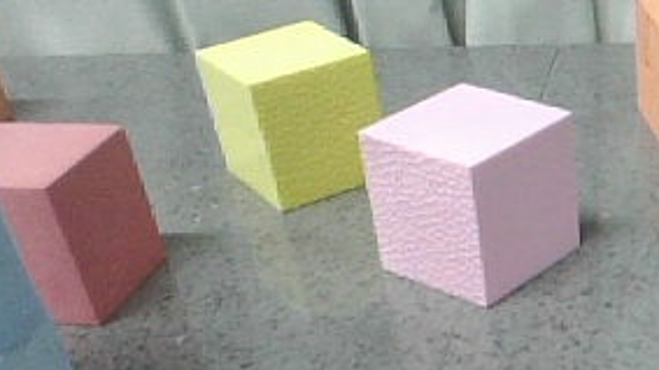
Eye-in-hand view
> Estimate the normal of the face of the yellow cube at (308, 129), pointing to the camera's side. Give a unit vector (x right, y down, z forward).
x=0.40, y=0.29, z=-0.87
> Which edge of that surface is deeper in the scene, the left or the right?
Right.
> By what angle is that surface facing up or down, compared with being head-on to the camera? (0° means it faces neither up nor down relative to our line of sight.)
Down by 16 degrees.
